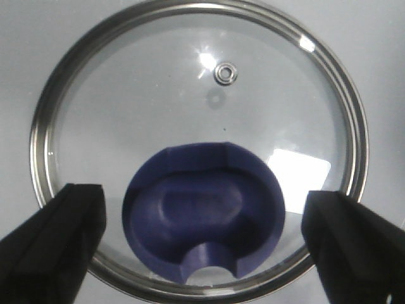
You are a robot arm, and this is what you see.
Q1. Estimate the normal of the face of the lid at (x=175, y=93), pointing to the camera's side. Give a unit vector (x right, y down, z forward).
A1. (0.03, 0.30, -0.95)

